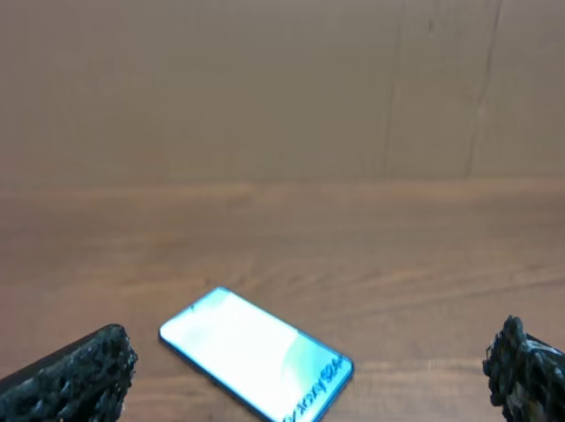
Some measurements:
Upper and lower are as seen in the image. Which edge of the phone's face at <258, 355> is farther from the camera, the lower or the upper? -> upper
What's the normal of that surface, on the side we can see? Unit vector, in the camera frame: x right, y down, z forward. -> (-0.04, -0.88, -0.48)
